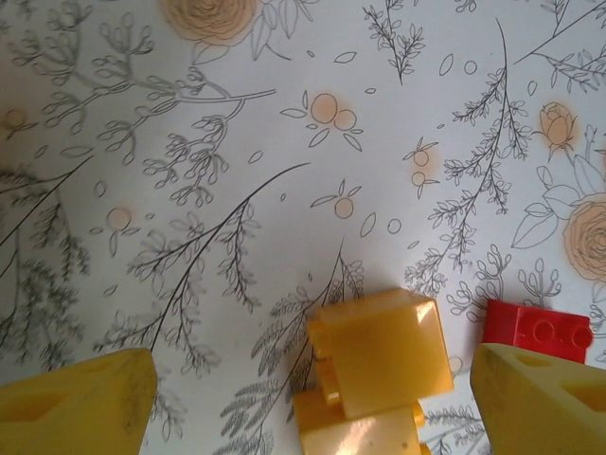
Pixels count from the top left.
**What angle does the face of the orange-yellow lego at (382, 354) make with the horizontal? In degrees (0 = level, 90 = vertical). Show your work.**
Normal (right, down, forward): [0.05, -0.04, -1.00]
Up: [0.10, -0.05, -0.99]
Result: 3 degrees.

